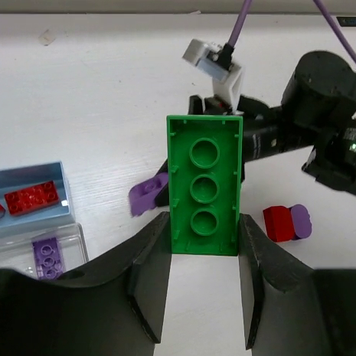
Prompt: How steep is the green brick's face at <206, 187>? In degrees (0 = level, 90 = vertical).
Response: 36°.

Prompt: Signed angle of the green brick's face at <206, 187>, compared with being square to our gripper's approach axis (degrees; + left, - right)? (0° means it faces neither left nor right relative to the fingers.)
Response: -1

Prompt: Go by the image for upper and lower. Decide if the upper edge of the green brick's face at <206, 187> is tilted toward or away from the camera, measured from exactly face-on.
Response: Toward the camera.

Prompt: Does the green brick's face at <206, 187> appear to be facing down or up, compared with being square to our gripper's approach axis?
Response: Up.

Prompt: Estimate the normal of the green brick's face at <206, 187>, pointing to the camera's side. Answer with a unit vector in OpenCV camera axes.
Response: [-0.13, 0.20, -0.97]

